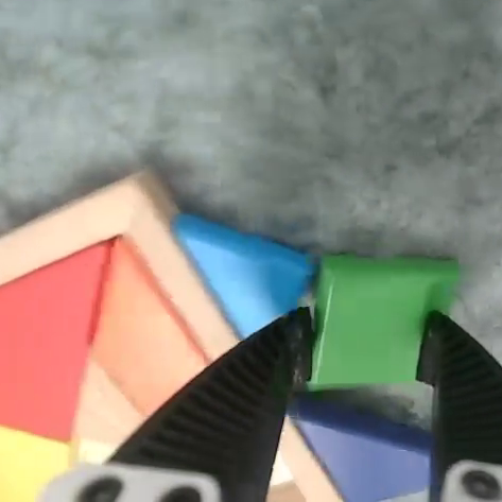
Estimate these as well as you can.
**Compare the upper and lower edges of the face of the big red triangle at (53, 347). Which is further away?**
the lower edge

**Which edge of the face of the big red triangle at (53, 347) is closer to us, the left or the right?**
the right edge

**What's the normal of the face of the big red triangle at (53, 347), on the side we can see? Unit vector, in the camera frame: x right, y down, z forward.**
(-0.15, 0.46, -0.88)

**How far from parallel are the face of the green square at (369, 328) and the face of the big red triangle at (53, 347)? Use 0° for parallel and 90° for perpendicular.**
8 degrees

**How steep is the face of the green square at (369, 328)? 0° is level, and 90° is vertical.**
11 degrees

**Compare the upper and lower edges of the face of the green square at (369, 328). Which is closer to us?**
the upper edge

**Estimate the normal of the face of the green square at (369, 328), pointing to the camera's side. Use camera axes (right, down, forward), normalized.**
(-0.01, 0.47, -0.88)

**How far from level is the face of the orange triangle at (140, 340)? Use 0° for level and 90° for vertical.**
1 degree

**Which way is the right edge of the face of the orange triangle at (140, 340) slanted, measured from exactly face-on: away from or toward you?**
toward me

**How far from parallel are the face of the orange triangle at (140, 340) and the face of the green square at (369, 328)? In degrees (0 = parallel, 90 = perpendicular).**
11 degrees

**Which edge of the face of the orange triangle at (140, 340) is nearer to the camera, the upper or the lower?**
the upper edge

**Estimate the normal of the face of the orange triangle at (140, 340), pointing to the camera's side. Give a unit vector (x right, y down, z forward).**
(-0.21, 0.45, -0.87)

